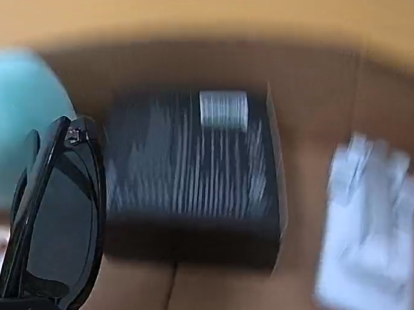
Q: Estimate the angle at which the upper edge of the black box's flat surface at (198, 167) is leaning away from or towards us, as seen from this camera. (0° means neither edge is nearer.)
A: away from us by 40 degrees
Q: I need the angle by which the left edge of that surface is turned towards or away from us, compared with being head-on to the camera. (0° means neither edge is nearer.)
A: away from us by 5 degrees
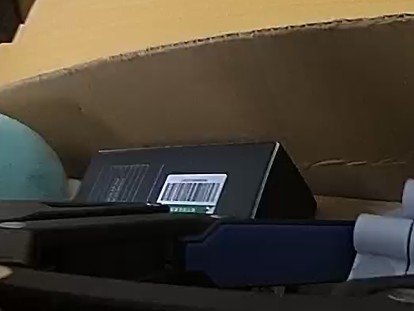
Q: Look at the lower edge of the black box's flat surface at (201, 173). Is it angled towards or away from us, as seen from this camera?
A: towards us
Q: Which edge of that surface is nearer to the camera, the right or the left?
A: the right edge
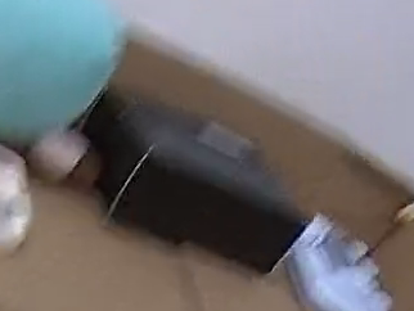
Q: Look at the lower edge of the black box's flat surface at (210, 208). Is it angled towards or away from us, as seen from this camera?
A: away from us
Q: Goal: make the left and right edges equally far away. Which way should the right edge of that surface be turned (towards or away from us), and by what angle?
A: turn it towards us by 19 degrees
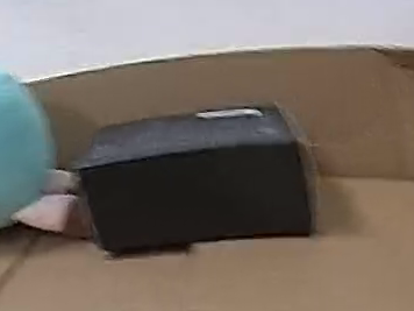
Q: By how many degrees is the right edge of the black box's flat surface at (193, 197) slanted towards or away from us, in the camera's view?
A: towards us by 1 degree
